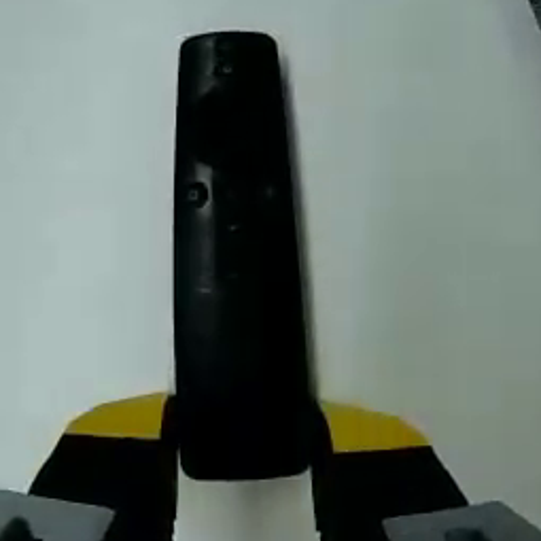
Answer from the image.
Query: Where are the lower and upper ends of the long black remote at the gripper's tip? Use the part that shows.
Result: <251, 478> and <229, 33>
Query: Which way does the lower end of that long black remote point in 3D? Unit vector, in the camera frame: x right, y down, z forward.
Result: (0.07, 0.98, -0.18)
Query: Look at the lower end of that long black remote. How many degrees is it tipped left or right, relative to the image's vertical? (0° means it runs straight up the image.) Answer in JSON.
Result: {"direction": "right", "degrees": 3}
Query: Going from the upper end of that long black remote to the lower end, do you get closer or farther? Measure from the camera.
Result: Closer.
